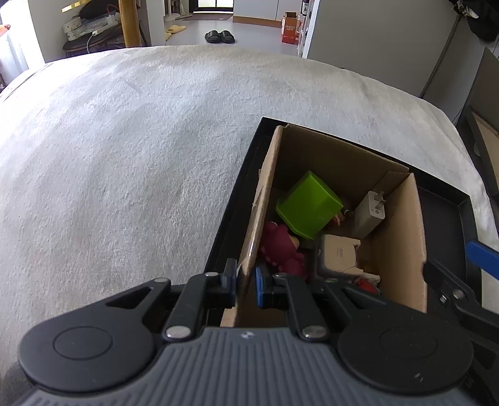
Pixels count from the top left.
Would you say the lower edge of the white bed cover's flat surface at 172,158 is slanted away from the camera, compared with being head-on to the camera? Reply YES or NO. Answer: NO
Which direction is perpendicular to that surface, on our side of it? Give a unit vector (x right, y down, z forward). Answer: [0.08, -0.55, -0.83]
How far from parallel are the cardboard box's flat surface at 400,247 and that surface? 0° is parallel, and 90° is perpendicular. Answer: 87°
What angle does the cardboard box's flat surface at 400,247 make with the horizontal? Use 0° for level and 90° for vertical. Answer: 87°
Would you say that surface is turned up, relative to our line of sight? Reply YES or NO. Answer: YES
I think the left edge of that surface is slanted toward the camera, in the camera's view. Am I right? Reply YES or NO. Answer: NO
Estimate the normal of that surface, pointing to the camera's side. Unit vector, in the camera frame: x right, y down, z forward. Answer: [-0.97, -0.24, 0.01]
